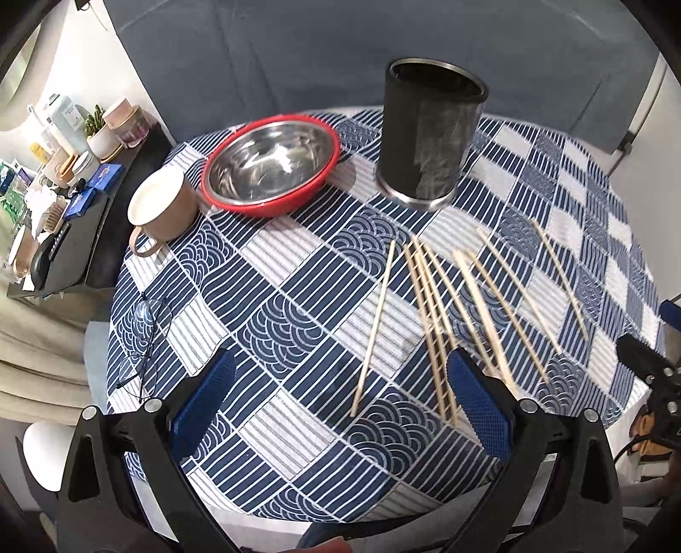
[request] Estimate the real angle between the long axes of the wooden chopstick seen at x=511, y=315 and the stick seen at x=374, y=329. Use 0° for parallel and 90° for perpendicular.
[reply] 42°.
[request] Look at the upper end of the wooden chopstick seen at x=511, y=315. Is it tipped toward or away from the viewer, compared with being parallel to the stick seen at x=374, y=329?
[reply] Toward the viewer.
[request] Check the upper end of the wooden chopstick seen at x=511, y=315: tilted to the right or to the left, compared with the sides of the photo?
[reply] To the left.
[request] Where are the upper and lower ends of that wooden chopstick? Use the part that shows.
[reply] x=468, y=250 and x=547, y=384
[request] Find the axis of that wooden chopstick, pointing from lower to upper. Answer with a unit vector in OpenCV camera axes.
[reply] [-0.46, -0.81, 0.38]
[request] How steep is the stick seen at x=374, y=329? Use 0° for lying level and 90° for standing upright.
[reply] 0°.
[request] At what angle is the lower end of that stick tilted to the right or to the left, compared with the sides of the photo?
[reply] To the left by 13°.
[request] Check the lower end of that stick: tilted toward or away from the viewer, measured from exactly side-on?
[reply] Toward the viewer.
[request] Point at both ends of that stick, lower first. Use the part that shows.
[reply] x=352, y=416 and x=393, y=240
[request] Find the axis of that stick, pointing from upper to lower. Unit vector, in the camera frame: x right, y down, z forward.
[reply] [-0.26, 0.89, -0.37]
